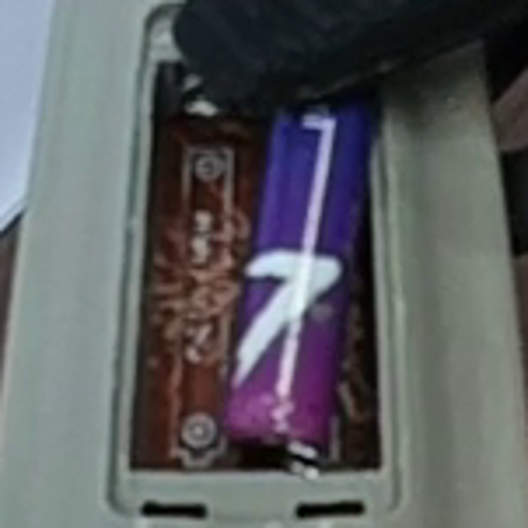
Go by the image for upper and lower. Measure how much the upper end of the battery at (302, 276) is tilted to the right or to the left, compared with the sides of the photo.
8 deg to the right.
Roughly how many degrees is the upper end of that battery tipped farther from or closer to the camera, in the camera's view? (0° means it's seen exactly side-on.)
25 deg farther from the camera.
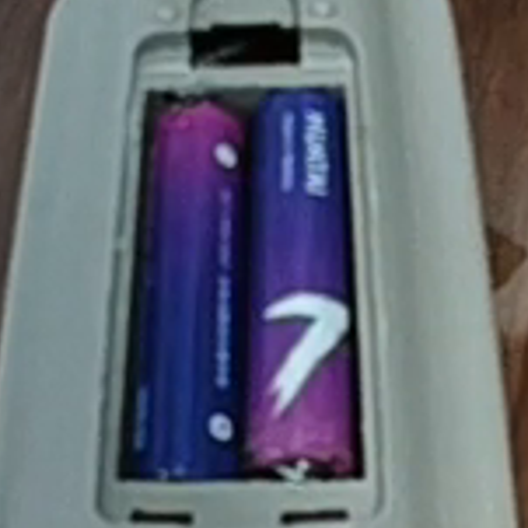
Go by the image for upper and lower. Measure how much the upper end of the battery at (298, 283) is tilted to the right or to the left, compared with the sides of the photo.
2 deg to the right.
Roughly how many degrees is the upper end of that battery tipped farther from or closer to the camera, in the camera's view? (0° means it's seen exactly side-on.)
35 deg farther from the camera.
